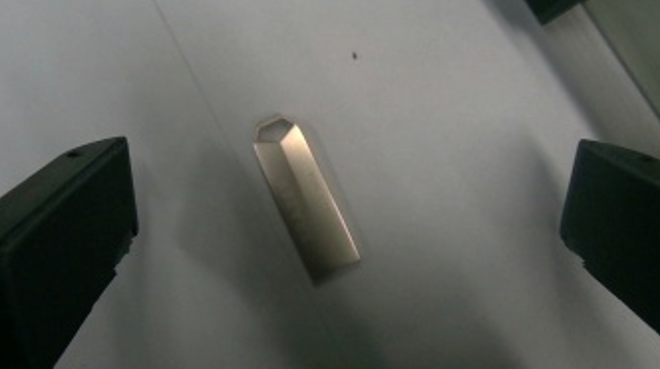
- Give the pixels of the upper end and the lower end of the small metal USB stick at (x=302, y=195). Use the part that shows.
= (x=266, y=121) and (x=339, y=271)
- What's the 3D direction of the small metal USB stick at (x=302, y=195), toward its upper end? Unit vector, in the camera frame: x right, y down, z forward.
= [-0.44, -0.90, -0.01]
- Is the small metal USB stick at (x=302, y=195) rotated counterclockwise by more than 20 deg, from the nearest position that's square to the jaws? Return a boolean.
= True
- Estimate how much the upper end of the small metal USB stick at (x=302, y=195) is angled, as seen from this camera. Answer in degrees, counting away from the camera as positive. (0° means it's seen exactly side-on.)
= 0
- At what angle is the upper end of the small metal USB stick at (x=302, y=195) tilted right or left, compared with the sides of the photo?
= Left by 26 deg.
